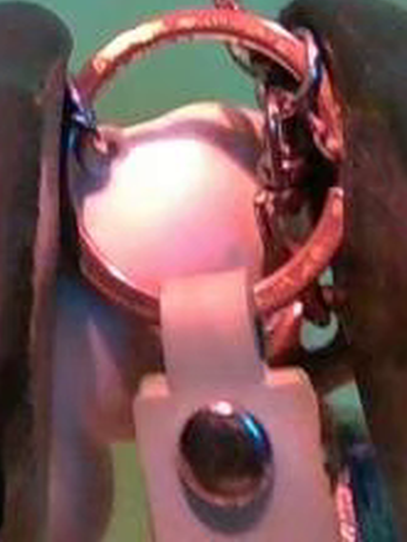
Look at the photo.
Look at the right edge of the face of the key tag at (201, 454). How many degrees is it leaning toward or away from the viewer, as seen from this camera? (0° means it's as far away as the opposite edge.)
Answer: 6 deg toward
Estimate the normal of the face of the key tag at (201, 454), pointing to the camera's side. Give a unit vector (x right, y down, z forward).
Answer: (-0.09, 0.05, -0.99)
